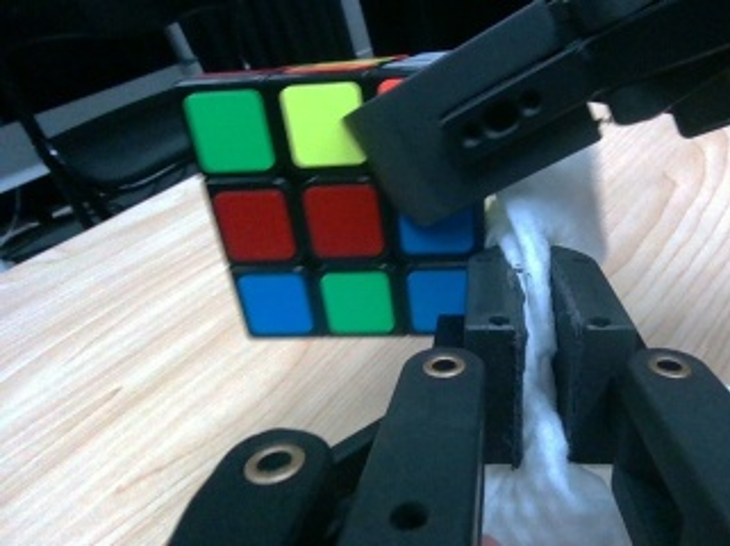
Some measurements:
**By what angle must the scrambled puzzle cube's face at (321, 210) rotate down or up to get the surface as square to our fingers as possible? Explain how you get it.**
Normal (right, down, forward): x=-0.25, y=0.43, z=-0.87
Fingers: x=0.22, y=-0.32, z=0.92
Result: Turn it up by 7°

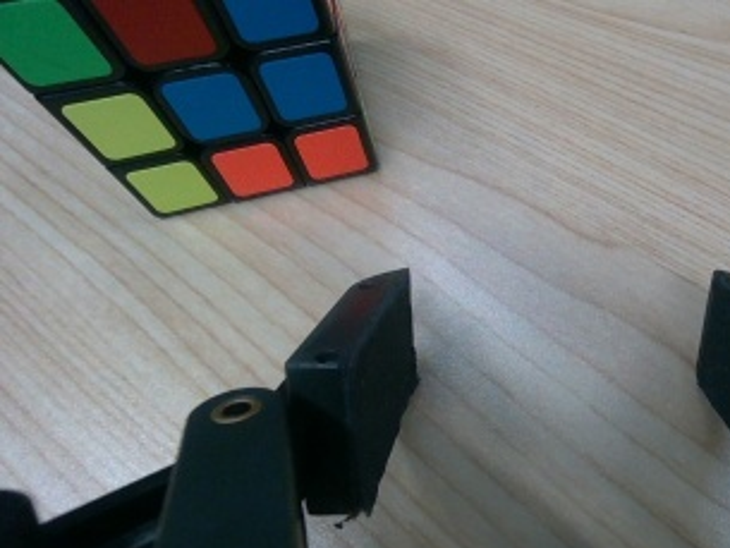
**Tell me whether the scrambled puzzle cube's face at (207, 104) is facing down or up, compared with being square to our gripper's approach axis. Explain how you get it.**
Normal (right, down, forward): x=0.12, y=0.80, z=-0.58
Fingers: x=0.25, y=-0.27, z=0.93
Result: Down

